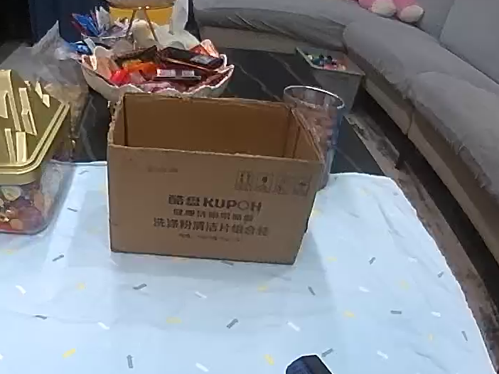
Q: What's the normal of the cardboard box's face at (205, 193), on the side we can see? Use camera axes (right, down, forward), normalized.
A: [0.09, 0.58, -0.81]
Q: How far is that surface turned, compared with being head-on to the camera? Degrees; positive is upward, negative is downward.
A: -36
